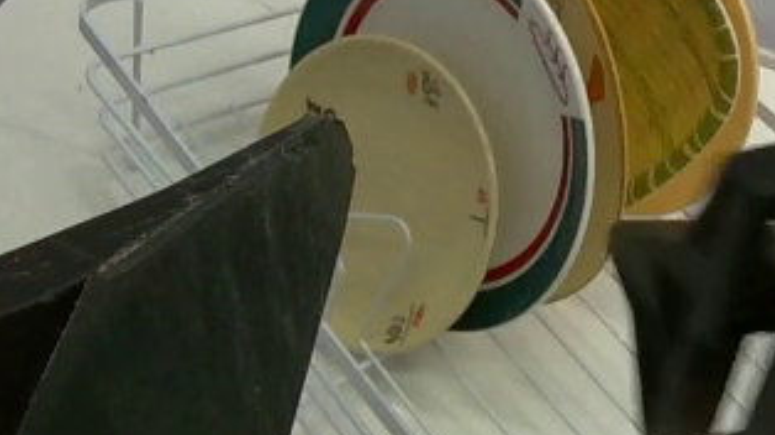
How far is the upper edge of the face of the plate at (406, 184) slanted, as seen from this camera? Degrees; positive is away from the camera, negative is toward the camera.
-7
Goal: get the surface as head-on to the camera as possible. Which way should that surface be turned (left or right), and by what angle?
turn it right by 41 degrees
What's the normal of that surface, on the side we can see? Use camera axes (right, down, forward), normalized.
(-0.66, 0.12, -0.74)
